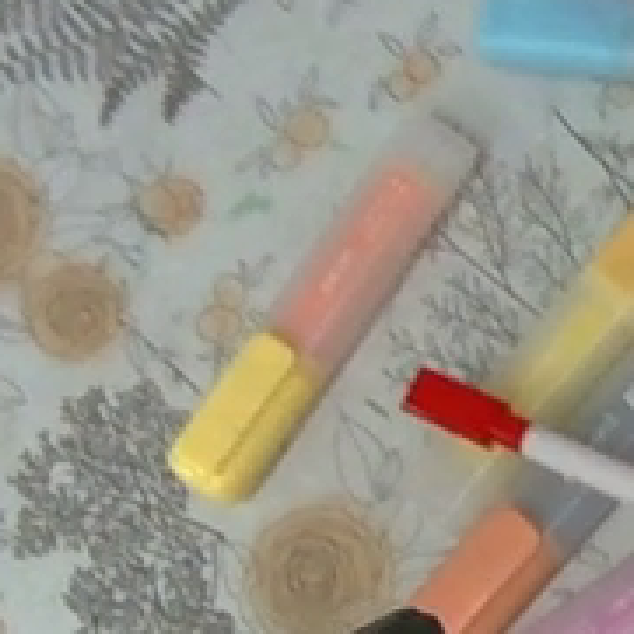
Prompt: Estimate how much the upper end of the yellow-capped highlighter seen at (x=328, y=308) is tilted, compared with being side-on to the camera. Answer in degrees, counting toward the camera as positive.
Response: -3

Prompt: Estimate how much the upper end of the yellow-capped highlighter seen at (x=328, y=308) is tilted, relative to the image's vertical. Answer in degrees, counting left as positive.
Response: -36

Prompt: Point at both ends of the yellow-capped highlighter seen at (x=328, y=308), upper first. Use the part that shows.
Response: (x=456, y=131) and (x=196, y=490)

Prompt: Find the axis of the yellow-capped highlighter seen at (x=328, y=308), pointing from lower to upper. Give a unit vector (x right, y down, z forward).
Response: [0.57, -0.82, 0.04]

